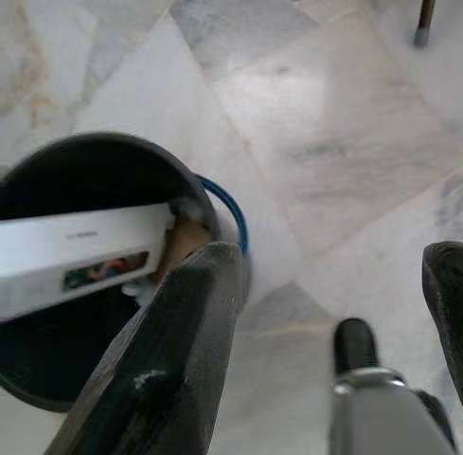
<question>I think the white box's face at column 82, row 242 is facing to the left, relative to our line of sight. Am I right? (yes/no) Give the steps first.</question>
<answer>Normal (right, down, forward): x=0.73, y=-0.12, z=-0.68
Result: no</answer>
